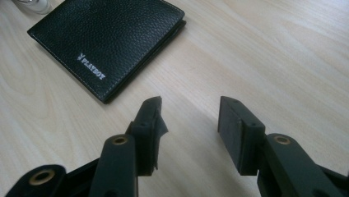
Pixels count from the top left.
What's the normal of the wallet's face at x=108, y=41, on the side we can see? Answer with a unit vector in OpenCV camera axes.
(-0.12, -0.33, -0.94)

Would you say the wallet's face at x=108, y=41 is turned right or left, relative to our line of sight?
Left

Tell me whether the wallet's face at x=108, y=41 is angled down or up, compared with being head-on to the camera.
Up

